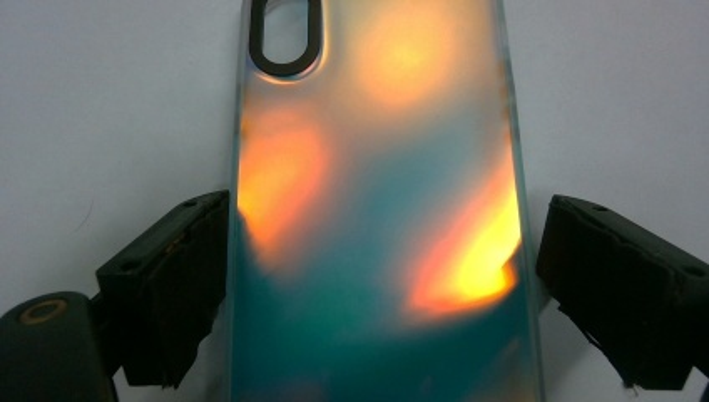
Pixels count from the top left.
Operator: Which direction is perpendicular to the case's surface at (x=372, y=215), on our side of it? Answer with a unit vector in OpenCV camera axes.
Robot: (-0.01, -0.19, -0.98)
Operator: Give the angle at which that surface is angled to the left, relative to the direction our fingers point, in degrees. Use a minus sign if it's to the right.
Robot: 0
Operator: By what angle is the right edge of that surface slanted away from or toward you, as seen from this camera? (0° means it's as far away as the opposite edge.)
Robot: Away by 2 degrees.
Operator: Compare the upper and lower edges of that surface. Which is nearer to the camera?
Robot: Lower.
